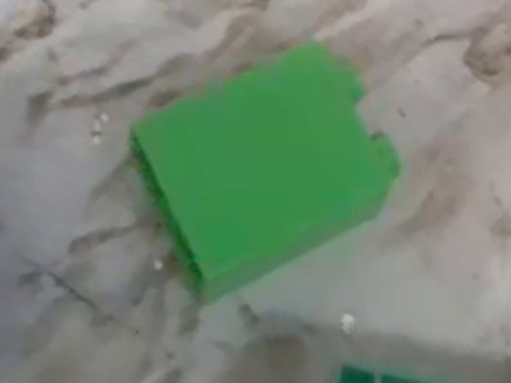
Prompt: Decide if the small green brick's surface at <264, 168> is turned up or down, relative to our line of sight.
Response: Up.

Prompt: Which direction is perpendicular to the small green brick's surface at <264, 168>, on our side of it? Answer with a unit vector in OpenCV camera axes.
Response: [0.08, -0.33, -0.94]

